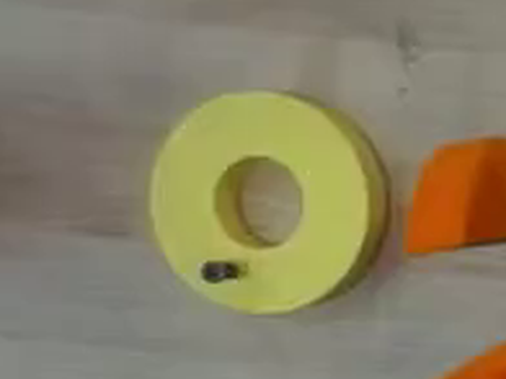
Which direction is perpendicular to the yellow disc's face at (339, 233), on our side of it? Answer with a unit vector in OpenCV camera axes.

x=-0.54, y=0.02, z=-0.84

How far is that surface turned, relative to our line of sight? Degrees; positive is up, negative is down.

-4

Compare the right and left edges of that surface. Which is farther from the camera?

The left edge

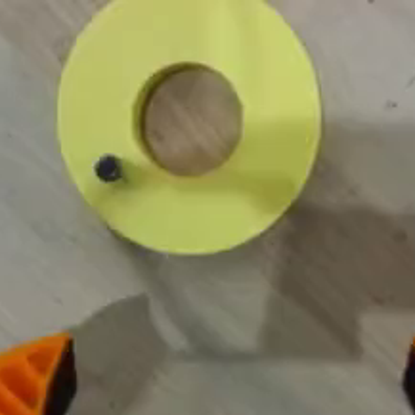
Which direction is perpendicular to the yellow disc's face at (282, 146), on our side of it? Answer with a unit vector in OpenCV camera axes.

x=-0.08, y=0.04, z=-1.00

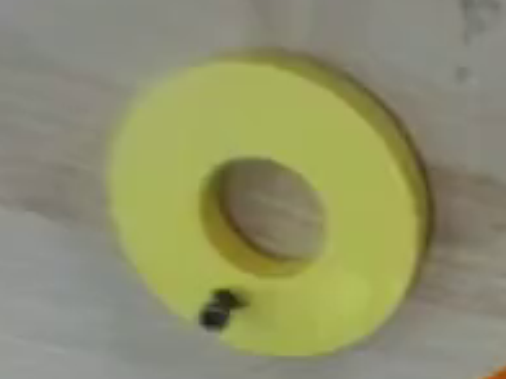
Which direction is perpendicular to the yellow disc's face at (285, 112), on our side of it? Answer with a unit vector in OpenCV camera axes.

x=-0.35, y=0.37, z=-0.86

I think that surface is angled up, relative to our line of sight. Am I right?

No

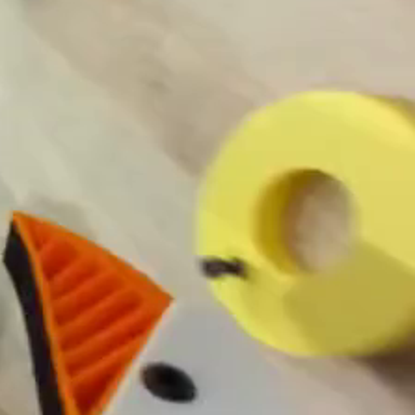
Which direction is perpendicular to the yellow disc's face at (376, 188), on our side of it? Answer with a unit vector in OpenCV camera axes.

x=-0.72, y=-0.05, z=-0.69

